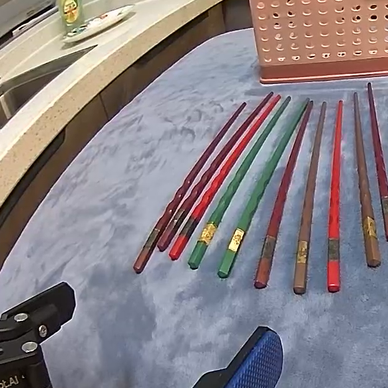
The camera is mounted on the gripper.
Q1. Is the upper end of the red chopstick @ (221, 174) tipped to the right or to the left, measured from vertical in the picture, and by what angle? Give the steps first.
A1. Ends: upper (279, 94); lower (171, 259)
Result: 33° to the right

